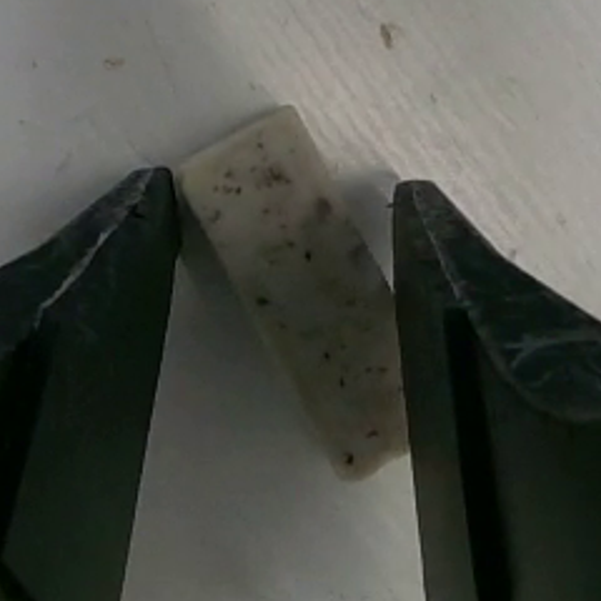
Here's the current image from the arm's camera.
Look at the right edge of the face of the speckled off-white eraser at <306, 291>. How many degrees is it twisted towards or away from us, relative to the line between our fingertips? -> 14° away.
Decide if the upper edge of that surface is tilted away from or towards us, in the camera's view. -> Towards.
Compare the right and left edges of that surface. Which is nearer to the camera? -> Left.
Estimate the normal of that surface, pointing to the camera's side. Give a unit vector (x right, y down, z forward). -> (0.22, 0.14, -0.96)
